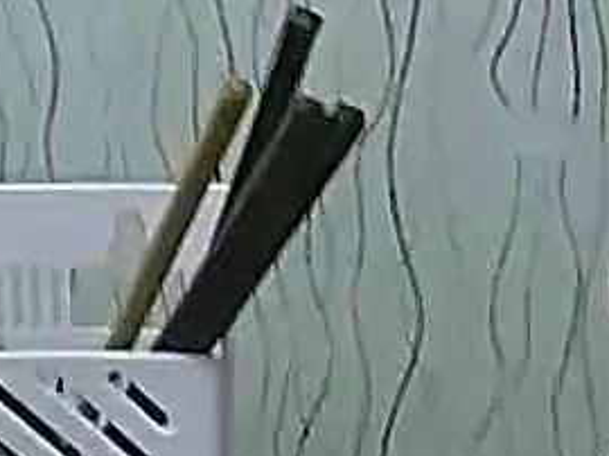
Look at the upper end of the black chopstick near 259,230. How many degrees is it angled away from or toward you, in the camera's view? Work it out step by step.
Ends: upper 342,99; lower 174,361
Axis, lower to upper (right, down, forward): (0.43, -0.61, -0.67)
Result: toward by 44°
